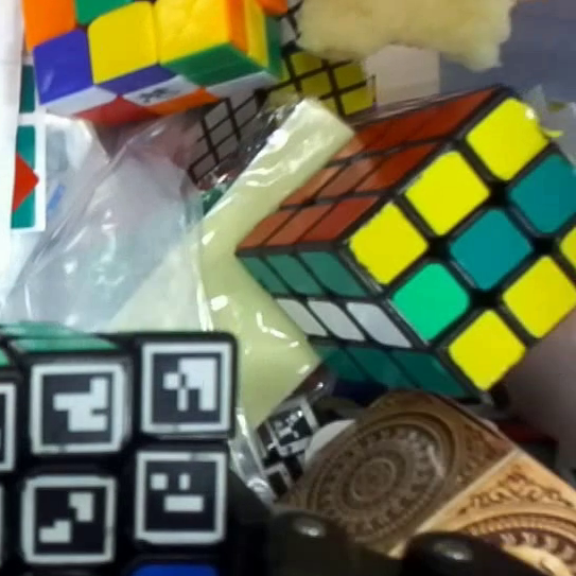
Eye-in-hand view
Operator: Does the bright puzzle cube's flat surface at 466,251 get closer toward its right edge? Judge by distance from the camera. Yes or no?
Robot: no
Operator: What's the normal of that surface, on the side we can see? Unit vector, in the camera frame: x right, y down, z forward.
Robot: (0.46, 0.02, -0.89)
